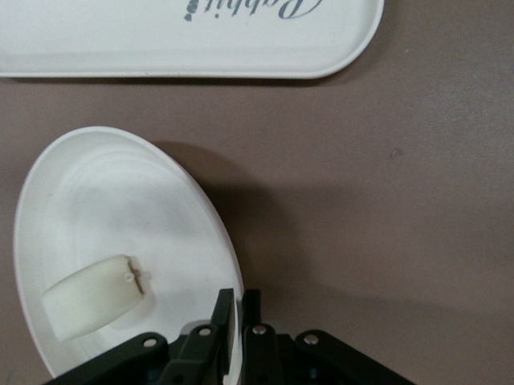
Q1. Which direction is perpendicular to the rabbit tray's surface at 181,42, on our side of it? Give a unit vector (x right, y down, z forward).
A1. x=-0.31, y=0.06, z=-0.95

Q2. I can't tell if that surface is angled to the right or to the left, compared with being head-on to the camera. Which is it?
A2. To the left

